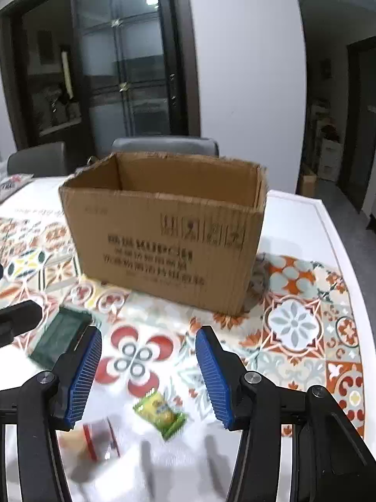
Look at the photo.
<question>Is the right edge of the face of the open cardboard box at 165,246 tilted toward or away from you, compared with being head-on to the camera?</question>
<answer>Toward.</answer>
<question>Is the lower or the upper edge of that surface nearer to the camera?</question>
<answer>Upper.</answer>
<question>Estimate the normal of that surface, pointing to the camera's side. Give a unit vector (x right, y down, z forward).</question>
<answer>(-0.30, 0.60, -0.74)</answer>
